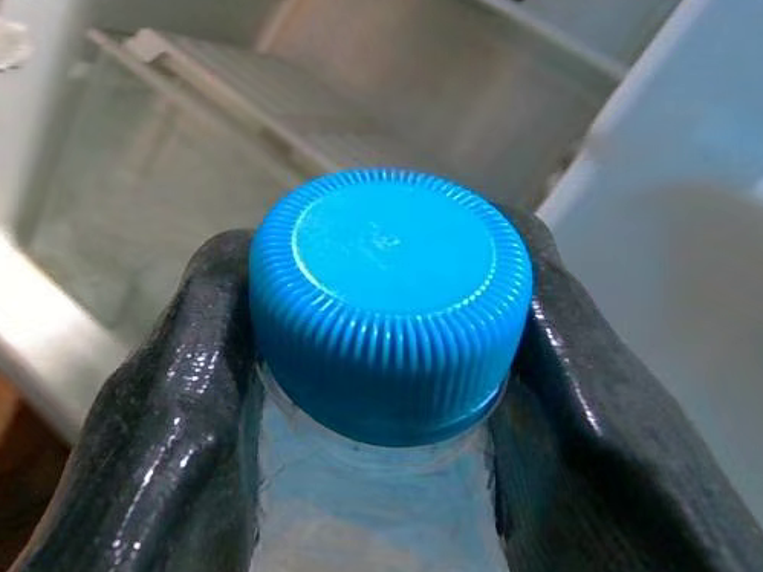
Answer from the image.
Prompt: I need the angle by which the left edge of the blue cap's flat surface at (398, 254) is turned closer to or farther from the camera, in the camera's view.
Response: 6 deg closer

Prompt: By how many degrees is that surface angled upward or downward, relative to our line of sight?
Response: 48 deg up

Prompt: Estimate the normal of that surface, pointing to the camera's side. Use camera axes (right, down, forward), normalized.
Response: (0.06, -0.70, -0.71)

